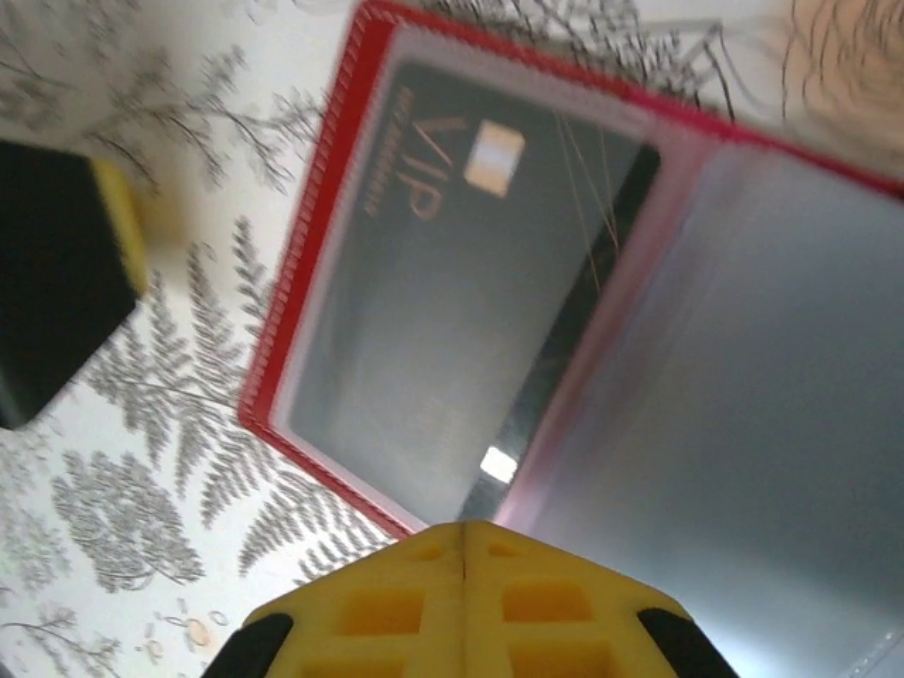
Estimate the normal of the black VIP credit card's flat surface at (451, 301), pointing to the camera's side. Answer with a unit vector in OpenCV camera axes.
x=-0.44, y=0.15, z=-0.89
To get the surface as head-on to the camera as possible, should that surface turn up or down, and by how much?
turn it 6° up
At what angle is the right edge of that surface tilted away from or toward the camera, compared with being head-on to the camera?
26° toward
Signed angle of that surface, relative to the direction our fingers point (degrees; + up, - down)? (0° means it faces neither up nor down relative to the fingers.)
16
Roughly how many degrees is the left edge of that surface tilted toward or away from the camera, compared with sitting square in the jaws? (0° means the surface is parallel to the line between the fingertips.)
26° away
